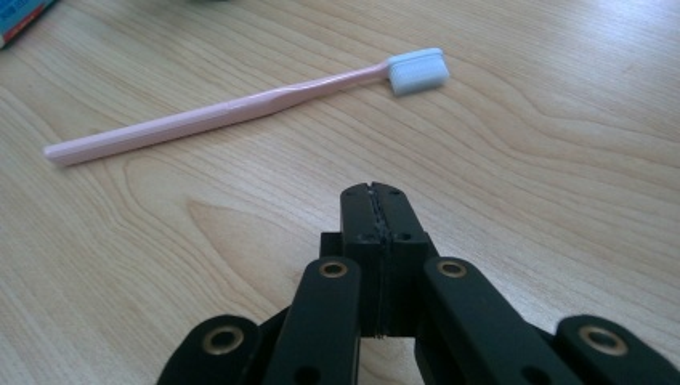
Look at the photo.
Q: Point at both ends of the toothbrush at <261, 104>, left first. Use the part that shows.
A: <46, 160> and <446, 56>
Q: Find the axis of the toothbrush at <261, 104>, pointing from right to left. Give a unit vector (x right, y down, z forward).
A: x=-0.96, y=0.26, z=-0.04
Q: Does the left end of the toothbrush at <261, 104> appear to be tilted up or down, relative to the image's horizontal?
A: Down.
